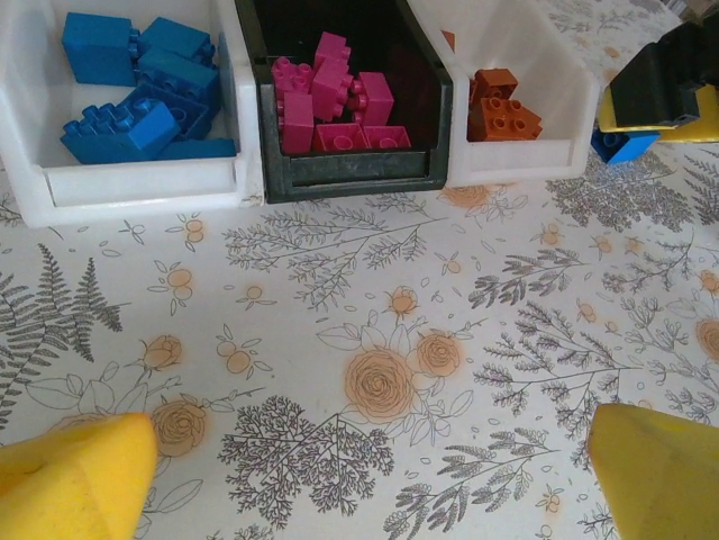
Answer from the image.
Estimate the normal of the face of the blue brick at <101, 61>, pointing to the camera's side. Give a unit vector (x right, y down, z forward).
x=0.17, y=0.84, z=-0.52

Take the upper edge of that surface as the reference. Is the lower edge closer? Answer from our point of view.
no

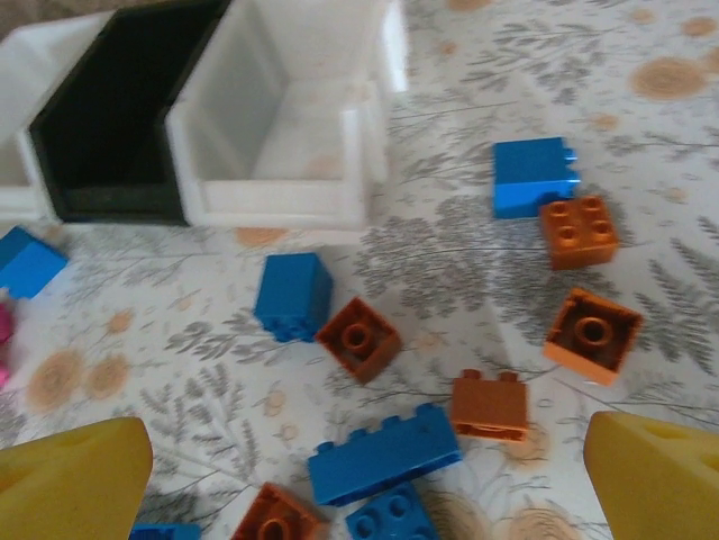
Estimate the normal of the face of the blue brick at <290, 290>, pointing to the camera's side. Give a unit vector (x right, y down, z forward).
x=-0.26, y=-0.49, z=-0.83

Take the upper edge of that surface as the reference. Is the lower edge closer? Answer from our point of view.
yes

